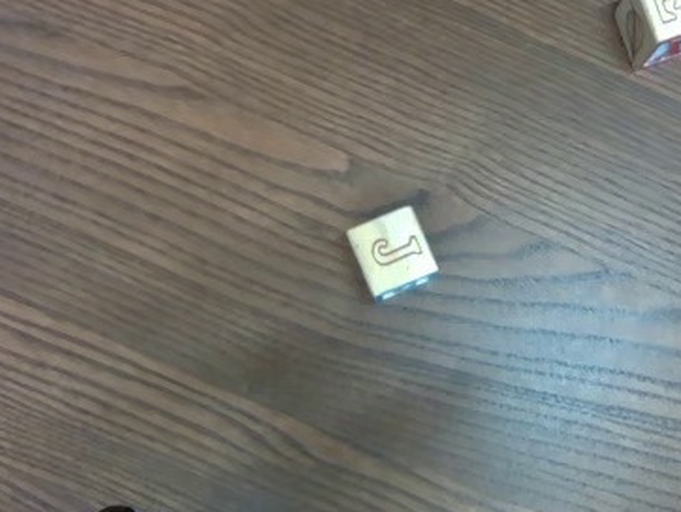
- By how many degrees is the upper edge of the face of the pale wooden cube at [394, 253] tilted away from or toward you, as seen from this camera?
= away by 10 degrees
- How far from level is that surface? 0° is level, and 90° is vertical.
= 2 degrees
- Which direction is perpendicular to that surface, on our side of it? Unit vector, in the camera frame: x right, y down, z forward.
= (-0.15, -0.16, -0.97)
